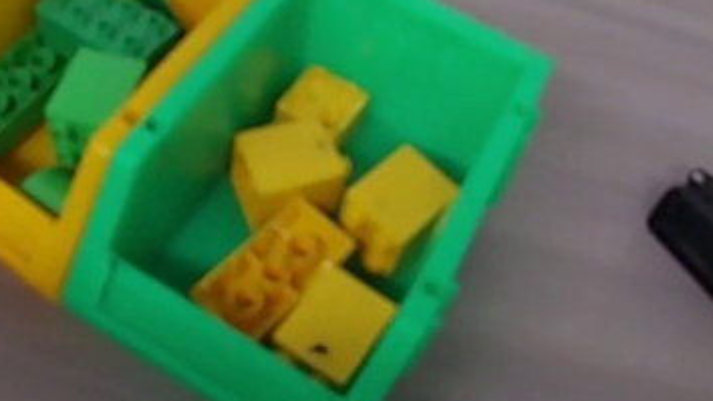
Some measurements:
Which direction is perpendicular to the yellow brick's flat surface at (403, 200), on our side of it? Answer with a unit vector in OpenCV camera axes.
x=0.19, y=-0.51, z=-0.84
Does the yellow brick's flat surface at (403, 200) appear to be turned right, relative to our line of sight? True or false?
true
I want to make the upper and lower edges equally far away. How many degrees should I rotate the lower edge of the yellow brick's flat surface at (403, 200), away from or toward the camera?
turn it 32° away from the camera
